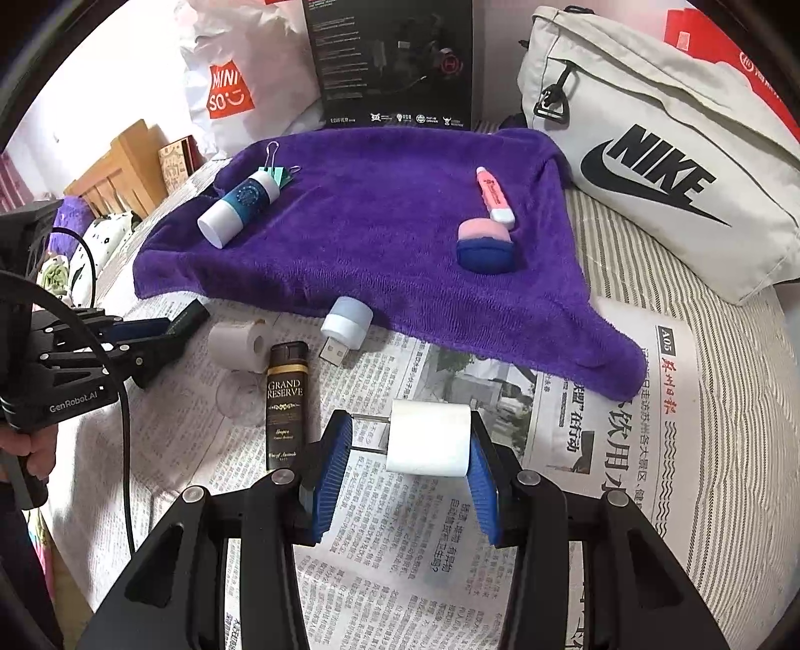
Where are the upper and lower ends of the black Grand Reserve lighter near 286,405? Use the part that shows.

289,339 and 286,471

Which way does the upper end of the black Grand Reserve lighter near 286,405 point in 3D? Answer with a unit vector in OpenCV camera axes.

[-0.13, -0.80, 0.58]

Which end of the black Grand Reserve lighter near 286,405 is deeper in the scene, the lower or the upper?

the upper end

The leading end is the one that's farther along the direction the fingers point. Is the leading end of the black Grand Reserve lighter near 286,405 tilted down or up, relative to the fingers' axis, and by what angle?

up by 42 degrees

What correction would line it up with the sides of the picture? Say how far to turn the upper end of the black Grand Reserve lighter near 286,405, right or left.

turn it left by 1 degree

